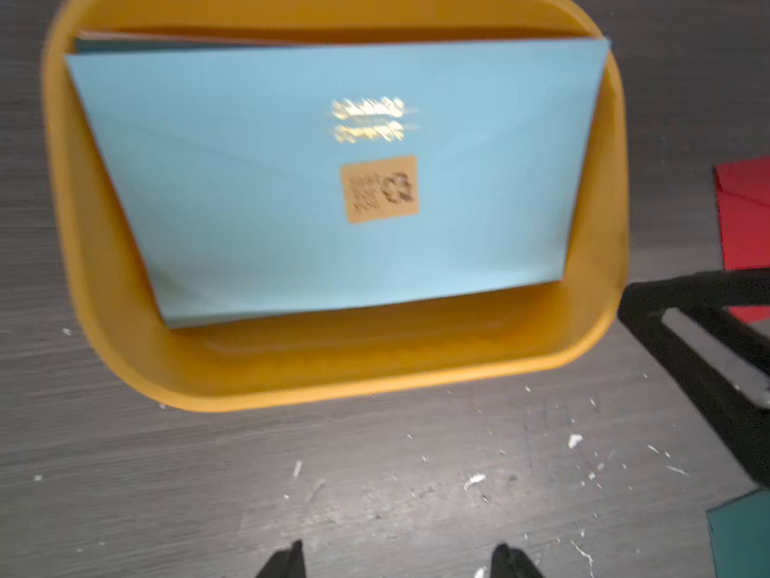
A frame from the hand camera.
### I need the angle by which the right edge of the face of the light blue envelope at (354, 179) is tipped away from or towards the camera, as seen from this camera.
away by 7°

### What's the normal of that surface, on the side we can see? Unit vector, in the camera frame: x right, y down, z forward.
[0.19, 0.36, -0.92]

